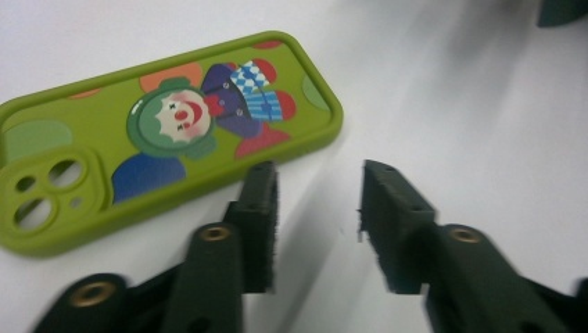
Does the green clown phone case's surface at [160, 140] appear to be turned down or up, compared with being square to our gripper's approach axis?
Up.

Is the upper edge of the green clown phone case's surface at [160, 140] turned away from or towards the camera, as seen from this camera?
Away.

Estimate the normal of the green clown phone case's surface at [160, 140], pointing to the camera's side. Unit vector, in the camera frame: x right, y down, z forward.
x=0.08, y=-0.46, z=-0.89

